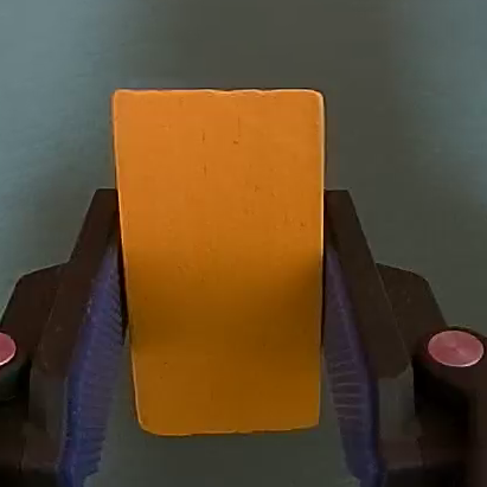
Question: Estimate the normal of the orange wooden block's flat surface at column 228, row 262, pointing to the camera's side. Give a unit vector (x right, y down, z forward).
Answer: x=0.03, y=0.41, z=-0.91

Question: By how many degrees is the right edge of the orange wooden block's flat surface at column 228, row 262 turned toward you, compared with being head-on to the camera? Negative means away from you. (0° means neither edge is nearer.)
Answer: -1

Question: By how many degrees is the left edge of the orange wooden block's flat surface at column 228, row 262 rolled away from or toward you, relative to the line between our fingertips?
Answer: 0 degrees

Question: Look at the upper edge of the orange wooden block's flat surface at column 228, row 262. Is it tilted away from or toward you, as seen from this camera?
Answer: Toward

